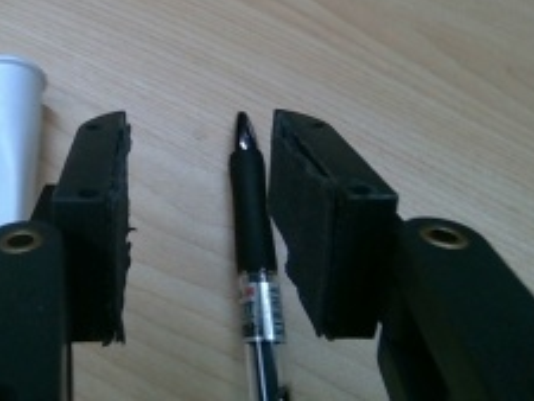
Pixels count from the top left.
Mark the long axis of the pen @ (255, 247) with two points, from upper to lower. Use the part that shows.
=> (240, 112) and (271, 399)
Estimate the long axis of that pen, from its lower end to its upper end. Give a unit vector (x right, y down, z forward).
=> (-0.10, -0.93, 0.35)
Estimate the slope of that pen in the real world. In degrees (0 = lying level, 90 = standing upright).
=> 1°
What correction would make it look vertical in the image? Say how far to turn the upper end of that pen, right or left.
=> turn it 6° right
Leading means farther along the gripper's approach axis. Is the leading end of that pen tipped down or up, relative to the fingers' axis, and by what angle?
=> 41° up
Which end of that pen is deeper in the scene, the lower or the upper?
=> the upper end
